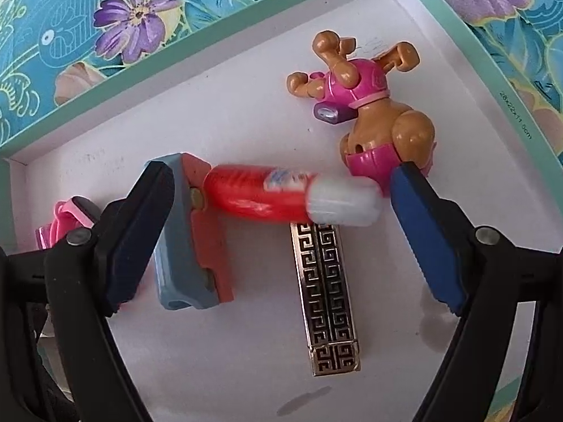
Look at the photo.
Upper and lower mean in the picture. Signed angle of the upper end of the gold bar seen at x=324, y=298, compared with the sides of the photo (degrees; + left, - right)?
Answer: 9
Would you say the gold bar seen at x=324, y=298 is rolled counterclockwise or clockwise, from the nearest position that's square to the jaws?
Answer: Counterclockwise.
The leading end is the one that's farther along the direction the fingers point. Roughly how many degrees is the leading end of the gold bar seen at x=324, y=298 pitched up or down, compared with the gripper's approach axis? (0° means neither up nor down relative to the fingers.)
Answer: 45 deg up.
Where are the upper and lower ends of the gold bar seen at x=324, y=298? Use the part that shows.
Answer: x=312, y=220 and x=336, y=374
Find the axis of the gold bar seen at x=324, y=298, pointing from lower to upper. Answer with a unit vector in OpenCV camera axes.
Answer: (-0.14, -0.98, 0.13)
